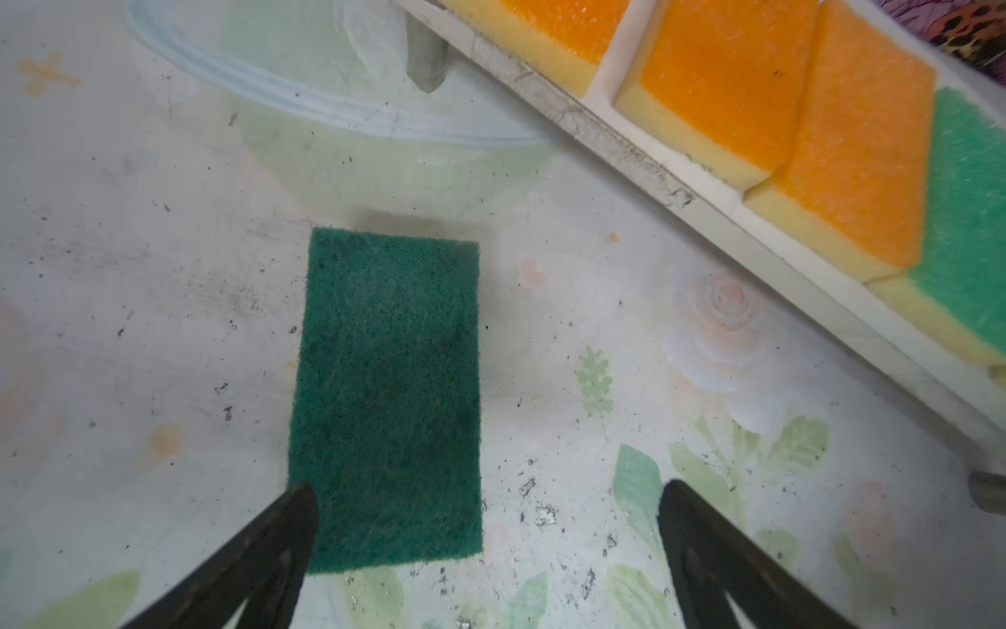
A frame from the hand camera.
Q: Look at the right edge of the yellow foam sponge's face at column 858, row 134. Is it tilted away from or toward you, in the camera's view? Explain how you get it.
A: Normal (right, down, forward): x=0.24, y=-0.15, z=-0.96
Result: away
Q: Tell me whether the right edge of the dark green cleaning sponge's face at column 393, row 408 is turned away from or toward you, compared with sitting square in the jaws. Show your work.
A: Normal (right, down, forward): x=0.27, y=-0.20, z=-0.94
Line between the fingertips: x=1.00, y=0.00, z=0.05
Result: away
